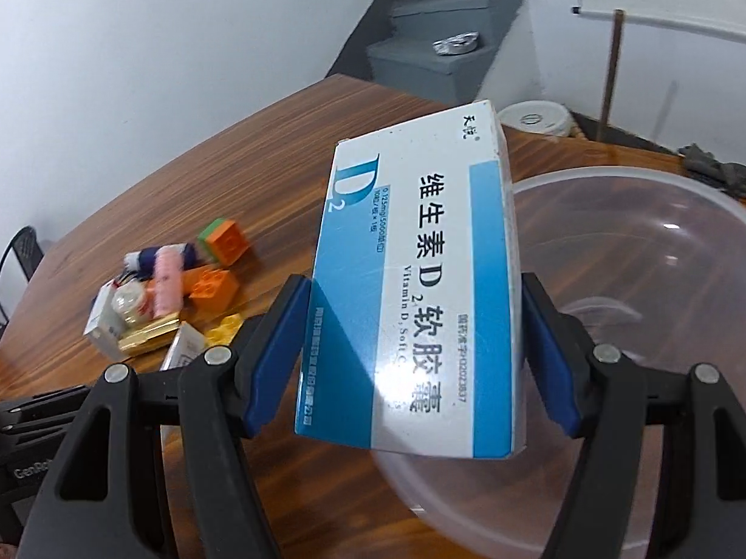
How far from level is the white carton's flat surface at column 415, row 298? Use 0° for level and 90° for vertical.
21°
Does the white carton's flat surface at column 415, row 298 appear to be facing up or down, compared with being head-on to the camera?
Up
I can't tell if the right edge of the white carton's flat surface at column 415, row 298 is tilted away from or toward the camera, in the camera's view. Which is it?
Toward
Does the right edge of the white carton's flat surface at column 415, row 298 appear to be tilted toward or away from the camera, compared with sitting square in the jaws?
Toward
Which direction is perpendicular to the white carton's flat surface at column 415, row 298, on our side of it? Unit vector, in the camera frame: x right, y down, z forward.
x=-0.47, y=-0.34, z=-0.81
